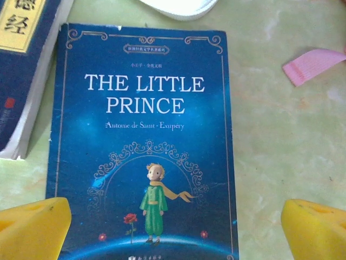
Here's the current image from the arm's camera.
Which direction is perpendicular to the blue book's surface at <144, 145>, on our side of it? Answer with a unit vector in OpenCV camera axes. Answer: (0.12, -0.17, -0.98)
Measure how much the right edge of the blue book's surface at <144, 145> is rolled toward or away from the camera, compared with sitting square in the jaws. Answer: away by 8 degrees
